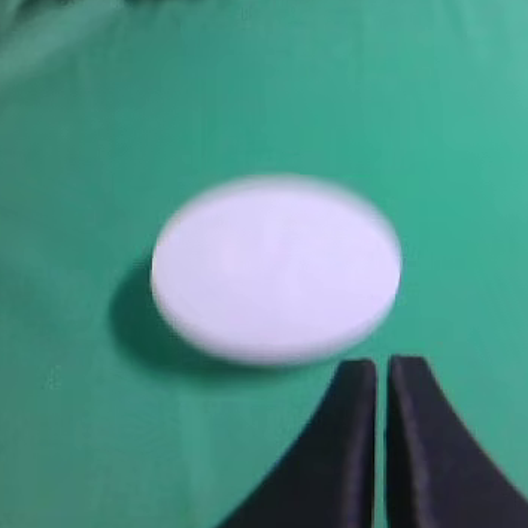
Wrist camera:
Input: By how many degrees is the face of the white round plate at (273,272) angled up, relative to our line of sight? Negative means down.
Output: 47
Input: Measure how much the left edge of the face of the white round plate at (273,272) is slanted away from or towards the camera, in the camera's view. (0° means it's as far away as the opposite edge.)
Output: 4 degrees away from the camera
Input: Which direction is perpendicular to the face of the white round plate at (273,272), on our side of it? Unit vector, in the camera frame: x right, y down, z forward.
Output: (-0.06, -0.74, -0.67)
